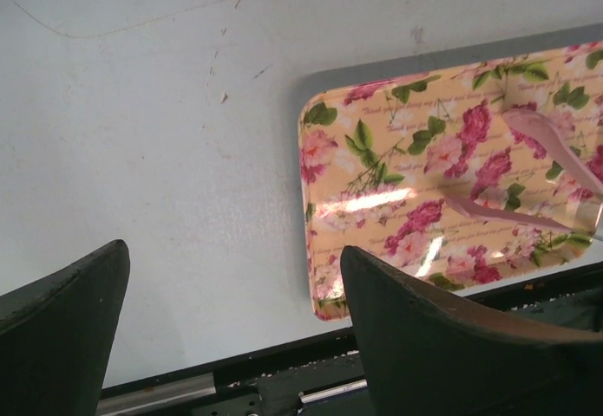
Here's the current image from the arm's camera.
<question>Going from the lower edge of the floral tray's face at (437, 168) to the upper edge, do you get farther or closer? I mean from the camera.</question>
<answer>Closer.</answer>
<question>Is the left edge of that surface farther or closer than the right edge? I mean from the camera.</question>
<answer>Closer.</answer>
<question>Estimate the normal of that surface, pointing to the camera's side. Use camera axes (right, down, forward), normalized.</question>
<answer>(0.31, 0.39, -0.87)</answer>
